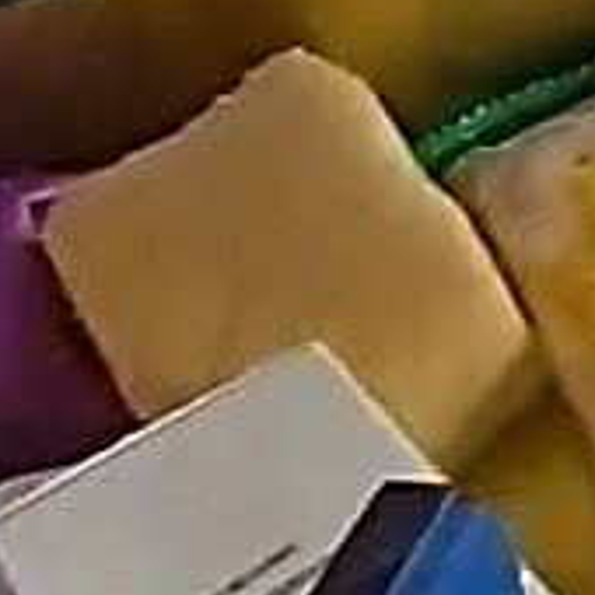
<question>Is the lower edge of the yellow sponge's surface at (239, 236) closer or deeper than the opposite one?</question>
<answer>Closer.</answer>
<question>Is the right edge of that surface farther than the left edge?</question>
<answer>No.</answer>
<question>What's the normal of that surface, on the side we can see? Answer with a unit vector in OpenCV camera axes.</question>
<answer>[-0.28, -0.57, -0.77]</answer>
